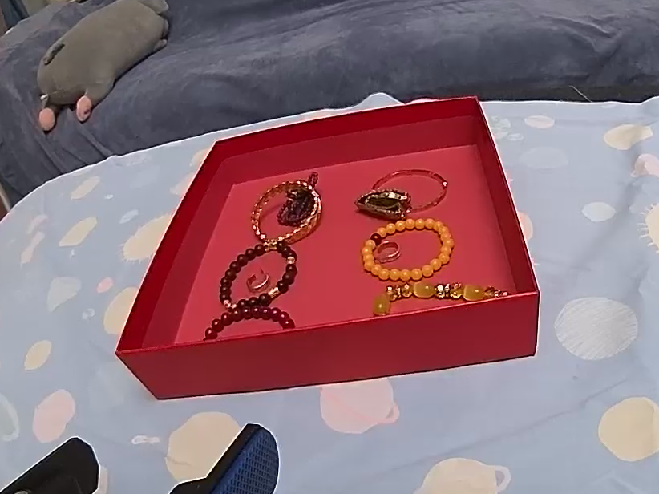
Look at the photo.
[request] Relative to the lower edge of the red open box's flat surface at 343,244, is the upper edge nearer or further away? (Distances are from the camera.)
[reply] further away
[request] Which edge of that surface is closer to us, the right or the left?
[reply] the right edge
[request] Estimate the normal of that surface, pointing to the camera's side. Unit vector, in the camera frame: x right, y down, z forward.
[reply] (-0.26, -0.74, -0.62)
